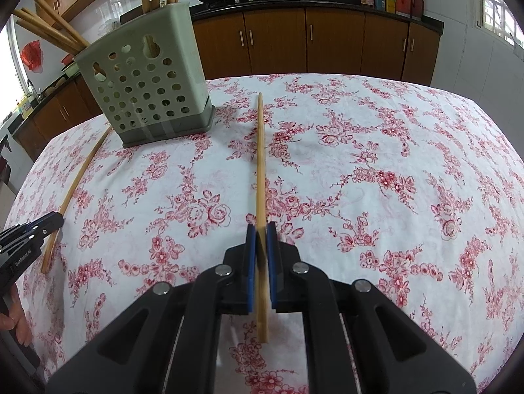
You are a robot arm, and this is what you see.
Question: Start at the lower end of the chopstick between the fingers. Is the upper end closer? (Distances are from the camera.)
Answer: nope

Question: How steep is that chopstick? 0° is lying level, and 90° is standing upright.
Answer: 1°

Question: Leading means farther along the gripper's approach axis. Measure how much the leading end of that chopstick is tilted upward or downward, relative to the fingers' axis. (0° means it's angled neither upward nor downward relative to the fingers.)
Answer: upward by 36°

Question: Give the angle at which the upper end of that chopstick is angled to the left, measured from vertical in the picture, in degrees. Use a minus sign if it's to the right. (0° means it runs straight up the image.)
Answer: 0

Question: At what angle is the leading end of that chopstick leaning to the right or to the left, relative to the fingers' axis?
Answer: to the left by 1°

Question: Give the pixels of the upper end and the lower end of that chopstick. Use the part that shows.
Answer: <260, 92> and <262, 343>

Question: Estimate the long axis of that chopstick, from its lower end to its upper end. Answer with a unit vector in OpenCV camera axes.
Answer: [-0.01, -0.82, 0.57]

